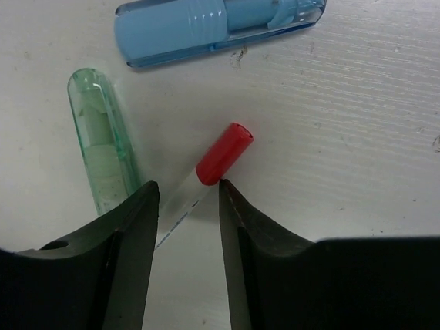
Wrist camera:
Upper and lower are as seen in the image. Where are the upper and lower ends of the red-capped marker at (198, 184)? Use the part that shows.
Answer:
(245, 128) and (148, 242)
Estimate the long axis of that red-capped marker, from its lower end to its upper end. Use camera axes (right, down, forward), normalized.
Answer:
[0.56, -0.66, -0.50]
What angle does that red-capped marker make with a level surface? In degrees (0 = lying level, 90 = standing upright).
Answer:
7 degrees.
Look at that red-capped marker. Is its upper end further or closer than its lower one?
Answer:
Closer.
